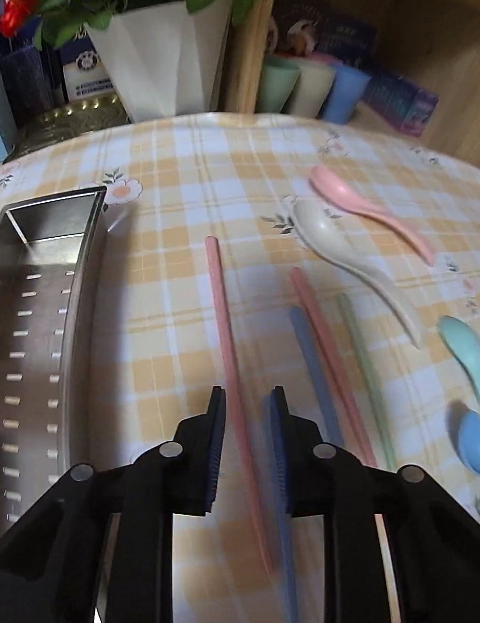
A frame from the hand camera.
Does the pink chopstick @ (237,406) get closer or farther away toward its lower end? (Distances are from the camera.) Closer.
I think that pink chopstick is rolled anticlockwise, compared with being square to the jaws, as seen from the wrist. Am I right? Yes.
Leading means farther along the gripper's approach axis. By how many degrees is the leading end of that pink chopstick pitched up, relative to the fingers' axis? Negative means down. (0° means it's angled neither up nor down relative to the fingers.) 49
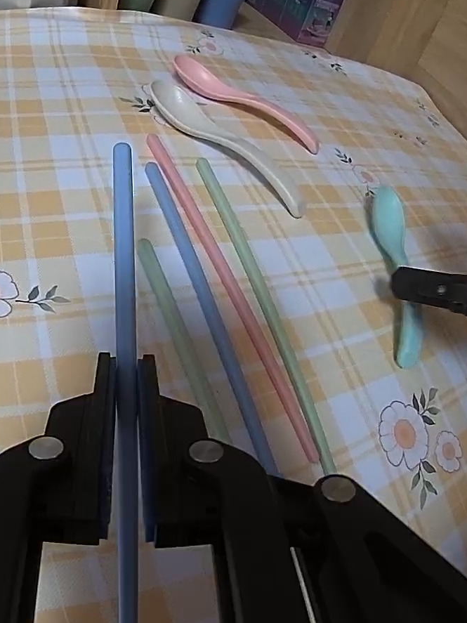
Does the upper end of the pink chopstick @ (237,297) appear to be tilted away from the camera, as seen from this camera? Yes.
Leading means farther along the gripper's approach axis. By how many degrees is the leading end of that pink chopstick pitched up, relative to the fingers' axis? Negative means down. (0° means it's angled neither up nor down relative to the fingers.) 39
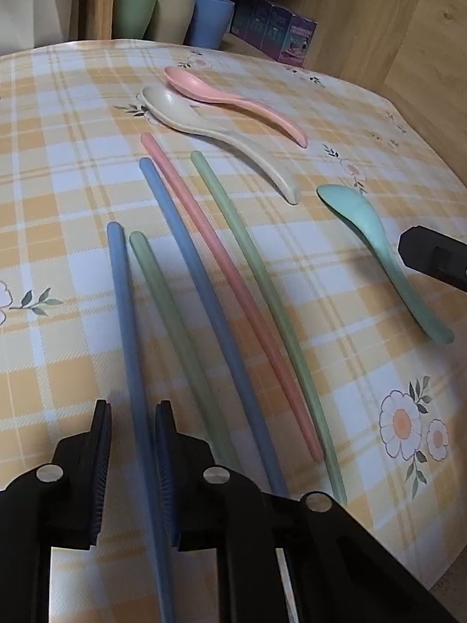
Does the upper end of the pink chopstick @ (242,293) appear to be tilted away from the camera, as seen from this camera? Yes.
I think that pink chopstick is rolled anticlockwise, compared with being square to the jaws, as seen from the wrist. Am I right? Yes.
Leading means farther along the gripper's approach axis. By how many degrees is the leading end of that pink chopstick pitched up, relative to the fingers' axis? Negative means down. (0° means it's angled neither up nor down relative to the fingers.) 49
